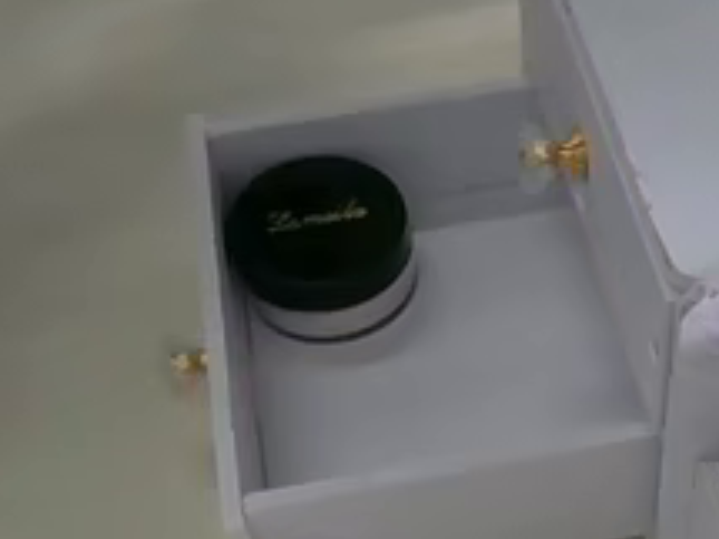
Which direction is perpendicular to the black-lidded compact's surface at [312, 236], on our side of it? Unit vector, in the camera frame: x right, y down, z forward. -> (-0.10, -0.63, -0.77)
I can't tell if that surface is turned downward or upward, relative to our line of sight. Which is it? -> Up
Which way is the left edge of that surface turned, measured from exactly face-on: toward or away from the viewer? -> Away
